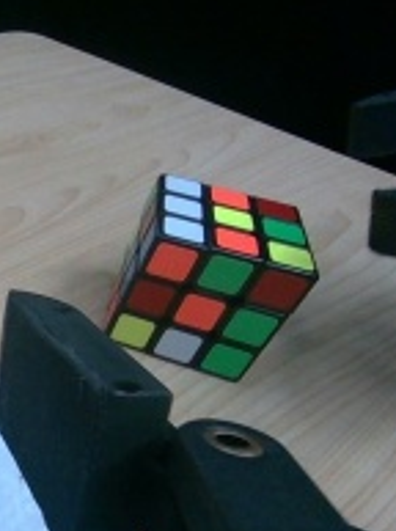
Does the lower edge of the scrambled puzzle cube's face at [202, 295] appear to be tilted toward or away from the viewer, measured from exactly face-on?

away

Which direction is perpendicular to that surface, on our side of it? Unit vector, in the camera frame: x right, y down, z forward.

(0.06, 0.53, -0.84)

